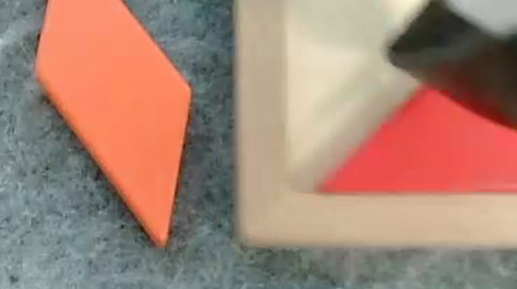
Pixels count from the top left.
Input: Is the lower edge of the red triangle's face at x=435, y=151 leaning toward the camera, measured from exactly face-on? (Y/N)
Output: Y
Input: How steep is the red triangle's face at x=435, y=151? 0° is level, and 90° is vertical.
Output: 2 degrees
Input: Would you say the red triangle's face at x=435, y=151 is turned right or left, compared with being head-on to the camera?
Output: right
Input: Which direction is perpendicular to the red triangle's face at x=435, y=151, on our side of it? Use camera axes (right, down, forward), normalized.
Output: [0.12, -0.27, -0.96]
